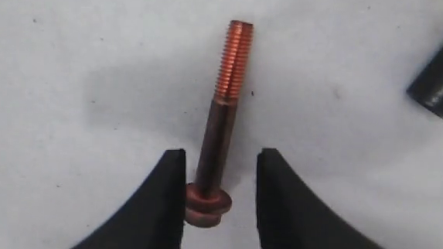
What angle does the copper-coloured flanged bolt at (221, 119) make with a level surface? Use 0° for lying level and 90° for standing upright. 6°
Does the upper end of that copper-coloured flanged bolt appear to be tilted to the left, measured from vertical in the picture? no
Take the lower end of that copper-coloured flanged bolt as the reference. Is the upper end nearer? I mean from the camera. yes
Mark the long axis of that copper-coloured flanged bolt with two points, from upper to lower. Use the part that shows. (241, 21) and (199, 227)
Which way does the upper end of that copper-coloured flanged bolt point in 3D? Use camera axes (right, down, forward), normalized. x=0.20, y=-0.95, z=-0.26
